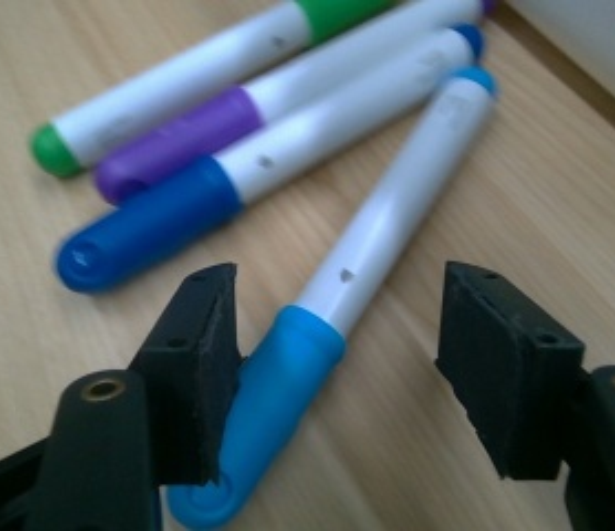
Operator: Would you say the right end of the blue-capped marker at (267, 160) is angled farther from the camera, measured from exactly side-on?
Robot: yes
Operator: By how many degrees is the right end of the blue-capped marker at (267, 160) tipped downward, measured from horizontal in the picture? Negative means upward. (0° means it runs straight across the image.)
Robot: -31
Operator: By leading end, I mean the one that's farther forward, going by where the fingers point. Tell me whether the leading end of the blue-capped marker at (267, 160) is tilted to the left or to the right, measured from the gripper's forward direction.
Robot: right
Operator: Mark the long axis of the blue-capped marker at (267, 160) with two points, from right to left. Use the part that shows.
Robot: (480, 34) and (64, 282)
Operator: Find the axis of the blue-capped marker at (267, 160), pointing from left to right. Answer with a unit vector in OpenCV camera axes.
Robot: x=0.81, y=-0.54, z=0.24
